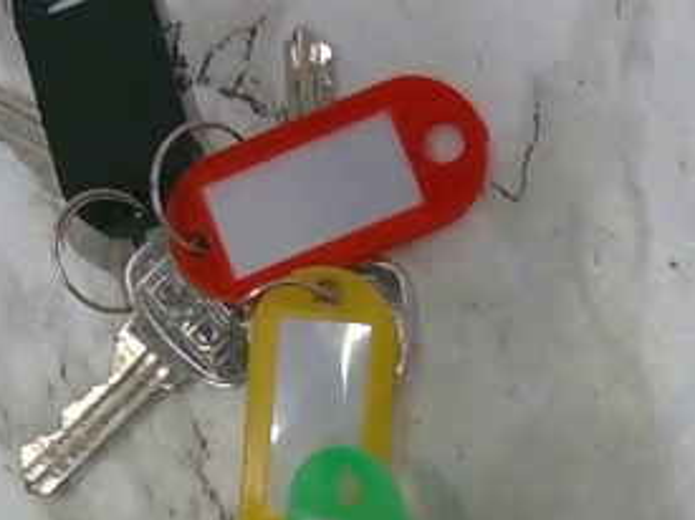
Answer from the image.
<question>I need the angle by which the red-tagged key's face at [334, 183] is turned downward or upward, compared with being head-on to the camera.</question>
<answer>Up by 16 deg</answer>
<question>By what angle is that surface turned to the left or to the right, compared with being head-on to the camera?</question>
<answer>Left by 5 deg</answer>
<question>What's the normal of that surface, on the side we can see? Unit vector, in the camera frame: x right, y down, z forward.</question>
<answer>x=-0.08, y=-0.21, z=-0.97</answer>
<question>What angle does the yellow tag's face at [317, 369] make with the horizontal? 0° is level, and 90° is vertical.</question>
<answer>7 deg</answer>
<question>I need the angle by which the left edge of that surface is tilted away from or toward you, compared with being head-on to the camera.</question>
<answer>Away by 8 deg</answer>
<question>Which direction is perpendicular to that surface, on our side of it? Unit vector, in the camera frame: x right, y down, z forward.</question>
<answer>x=-0.10, y=-0.18, z=-0.98</answer>
